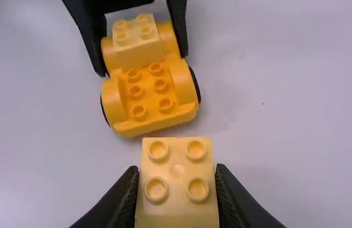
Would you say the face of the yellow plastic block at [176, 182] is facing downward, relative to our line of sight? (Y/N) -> N
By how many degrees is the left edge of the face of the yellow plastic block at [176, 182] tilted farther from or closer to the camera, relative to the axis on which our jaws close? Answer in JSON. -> {"direction": "farther", "degrees": 1}
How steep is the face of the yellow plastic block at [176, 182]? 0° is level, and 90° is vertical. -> 6 degrees
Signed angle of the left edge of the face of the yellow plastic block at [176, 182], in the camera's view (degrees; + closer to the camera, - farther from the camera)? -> -2
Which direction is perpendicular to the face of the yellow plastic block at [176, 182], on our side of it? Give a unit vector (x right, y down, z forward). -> [-0.03, -0.52, -0.85]
